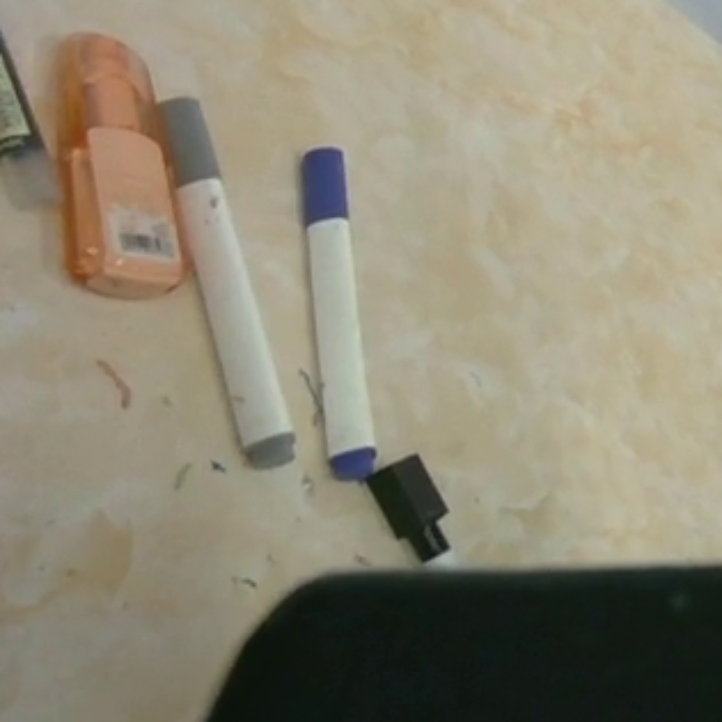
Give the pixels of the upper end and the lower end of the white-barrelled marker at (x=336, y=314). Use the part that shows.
(x=321, y=147) and (x=352, y=481)

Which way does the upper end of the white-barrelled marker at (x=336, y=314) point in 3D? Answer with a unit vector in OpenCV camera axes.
(-0.10, -0.88, 0.46)

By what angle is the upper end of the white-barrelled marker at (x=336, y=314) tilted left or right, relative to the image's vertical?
5° left

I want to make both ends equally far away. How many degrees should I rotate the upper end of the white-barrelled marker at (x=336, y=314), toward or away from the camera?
turn it 30° toward the camera

